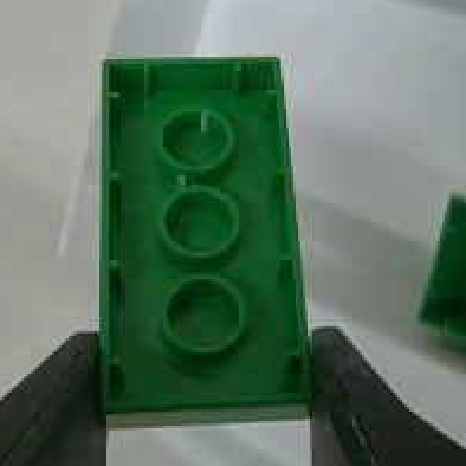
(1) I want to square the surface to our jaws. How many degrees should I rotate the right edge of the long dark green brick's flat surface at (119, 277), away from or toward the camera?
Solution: turn it toward the camera by 4 degrees
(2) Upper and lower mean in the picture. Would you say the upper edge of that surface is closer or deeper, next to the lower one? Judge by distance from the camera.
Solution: deeper
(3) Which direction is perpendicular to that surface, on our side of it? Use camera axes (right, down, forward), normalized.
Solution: x=0.05, y=-0.50, z=-0.86
